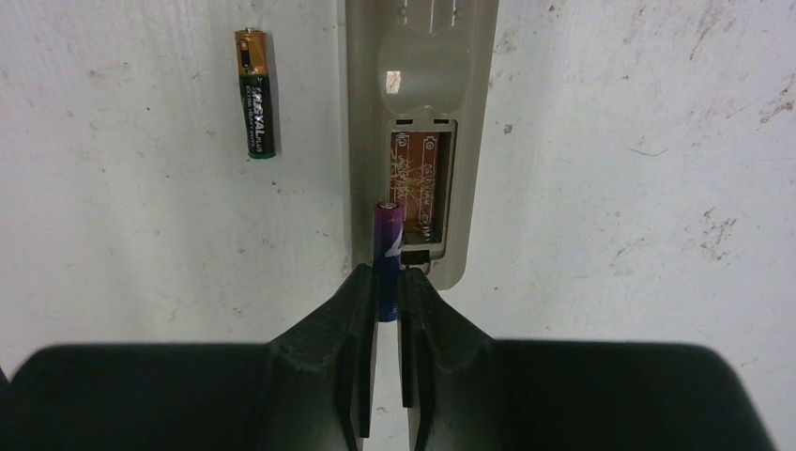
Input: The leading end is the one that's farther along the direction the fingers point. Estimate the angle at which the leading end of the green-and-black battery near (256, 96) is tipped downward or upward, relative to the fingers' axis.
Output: Up by 67°
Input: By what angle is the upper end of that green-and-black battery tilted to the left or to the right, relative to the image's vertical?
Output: Left by 7°
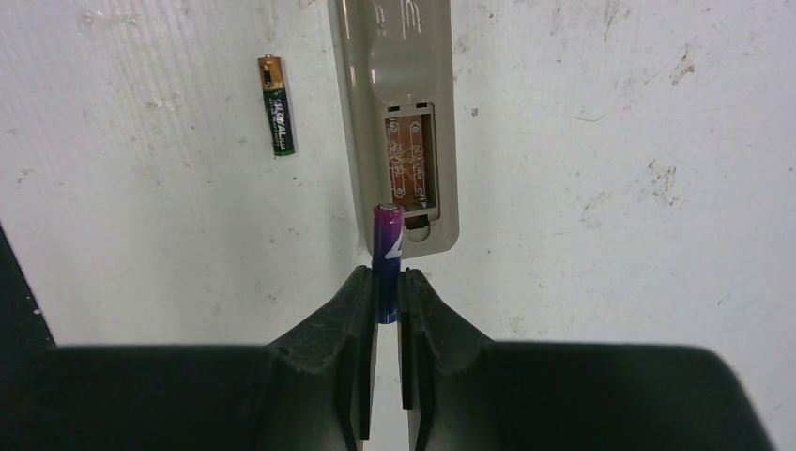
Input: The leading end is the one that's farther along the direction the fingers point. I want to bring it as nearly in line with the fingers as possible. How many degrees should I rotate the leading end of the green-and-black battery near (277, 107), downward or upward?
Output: Turn it down by 61°
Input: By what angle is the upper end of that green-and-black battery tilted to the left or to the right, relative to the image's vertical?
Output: Left by 11°
